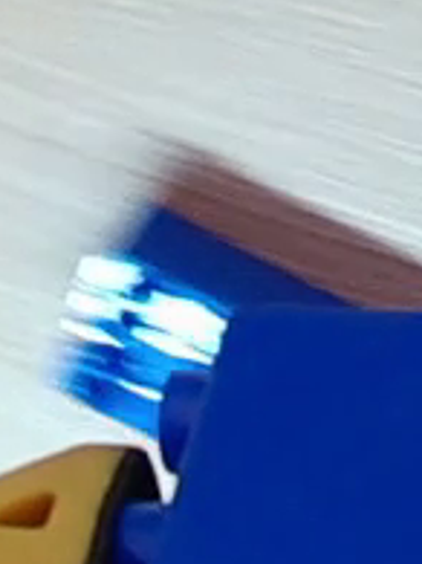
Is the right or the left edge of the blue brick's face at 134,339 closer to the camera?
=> the right edge
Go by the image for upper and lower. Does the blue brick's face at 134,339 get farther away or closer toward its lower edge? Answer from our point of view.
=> farther away
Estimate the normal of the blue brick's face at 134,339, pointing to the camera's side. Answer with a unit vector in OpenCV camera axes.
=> [-0.27, 0.36, -0.89]
